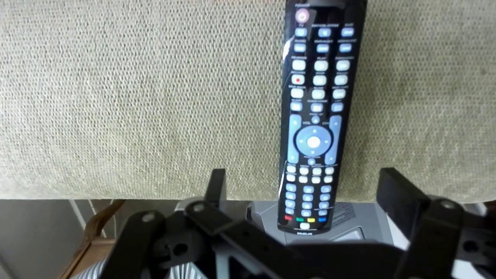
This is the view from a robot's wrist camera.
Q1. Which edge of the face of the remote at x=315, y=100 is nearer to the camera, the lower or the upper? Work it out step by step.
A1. Normal (right, down, forward): (-0.04, 0.50, -0.87)
Result: upper

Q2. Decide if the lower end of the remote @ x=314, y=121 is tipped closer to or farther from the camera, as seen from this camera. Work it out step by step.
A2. Ends: lower x=300, y=234; upper x=328, y=0
Axis, upper to lower (right, down, forward): (0.01, 0.87, 0.50)
Result: farther

